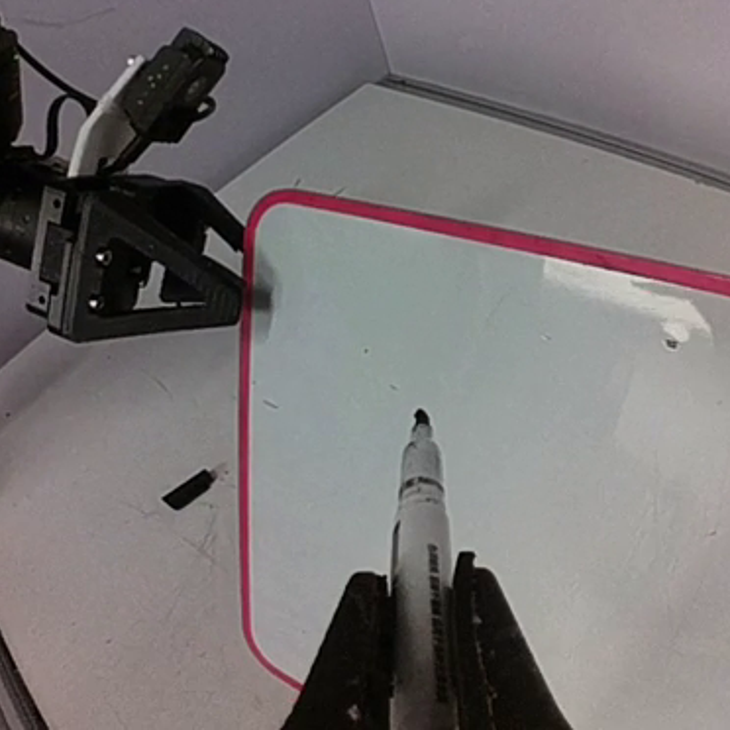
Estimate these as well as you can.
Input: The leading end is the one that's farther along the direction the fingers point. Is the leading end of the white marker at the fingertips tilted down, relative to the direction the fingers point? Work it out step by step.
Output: Ends: upper x=425, y=409; lower x=418, y=729
Axis, lower to upper (right, down, forward): [0.09, -0.42, 0.90]
Fingers: [0.06, -0.58, 0.81]
Result: Yes.
